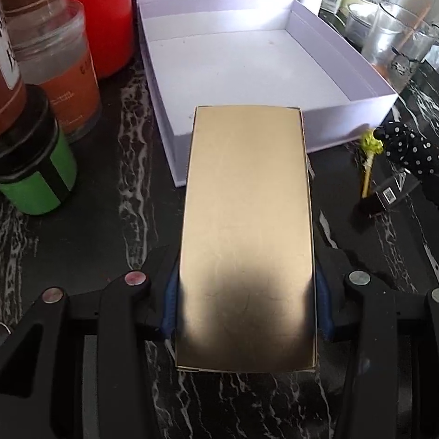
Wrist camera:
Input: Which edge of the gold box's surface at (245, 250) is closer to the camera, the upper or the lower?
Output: Lower.
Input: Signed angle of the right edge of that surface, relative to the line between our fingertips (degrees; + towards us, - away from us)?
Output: 0
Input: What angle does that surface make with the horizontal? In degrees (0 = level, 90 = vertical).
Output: 12°.
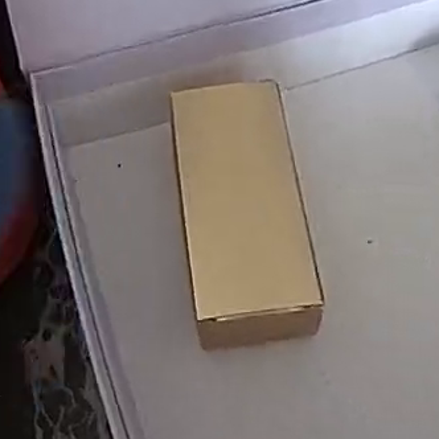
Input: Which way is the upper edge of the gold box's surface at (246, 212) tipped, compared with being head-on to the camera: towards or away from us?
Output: Away.
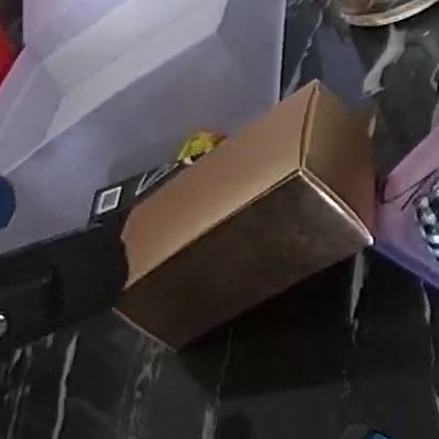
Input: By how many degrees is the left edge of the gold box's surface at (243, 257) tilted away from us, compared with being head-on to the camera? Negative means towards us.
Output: 12
